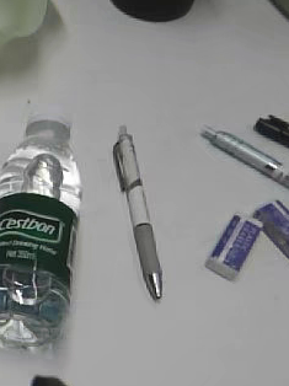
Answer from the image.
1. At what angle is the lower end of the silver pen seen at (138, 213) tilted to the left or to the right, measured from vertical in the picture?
14 degrees to the right
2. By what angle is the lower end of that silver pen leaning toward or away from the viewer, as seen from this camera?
34 degrees toward the viewer
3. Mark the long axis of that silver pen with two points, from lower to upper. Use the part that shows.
(159, 300) and (117, 127)
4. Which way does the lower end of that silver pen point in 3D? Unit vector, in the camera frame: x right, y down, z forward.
[0.21, 0.80, -0.57]
